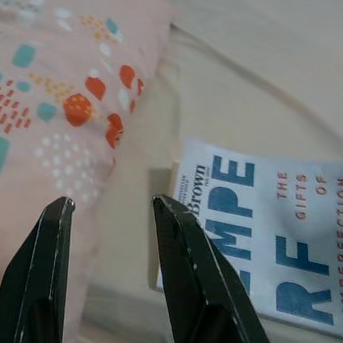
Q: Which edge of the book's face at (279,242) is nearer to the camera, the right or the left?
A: the left edge
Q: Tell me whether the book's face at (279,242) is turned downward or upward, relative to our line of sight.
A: upward
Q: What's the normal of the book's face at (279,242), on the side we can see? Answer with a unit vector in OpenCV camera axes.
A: x=0.15, y=-0.38, z=-0.91
